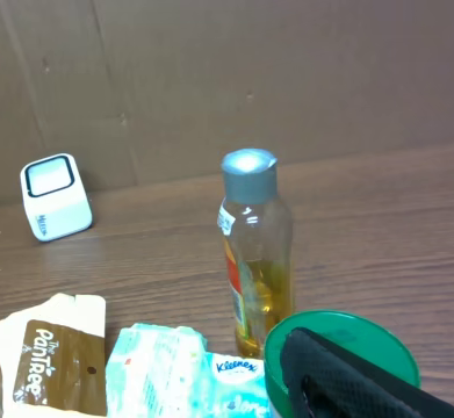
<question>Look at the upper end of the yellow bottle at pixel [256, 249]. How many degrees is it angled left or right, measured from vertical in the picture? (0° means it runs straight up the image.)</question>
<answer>4 degrees left</answer>
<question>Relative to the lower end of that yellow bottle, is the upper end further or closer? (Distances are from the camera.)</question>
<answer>closer</answer>
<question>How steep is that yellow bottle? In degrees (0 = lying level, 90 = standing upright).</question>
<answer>82 degrees</answer>
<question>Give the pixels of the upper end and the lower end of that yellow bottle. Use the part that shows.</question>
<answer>[250, 148] and [263, 357]</answer>
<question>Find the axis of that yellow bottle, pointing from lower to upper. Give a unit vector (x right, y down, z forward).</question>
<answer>[-0.08, -0.93, -0.35]</answer>
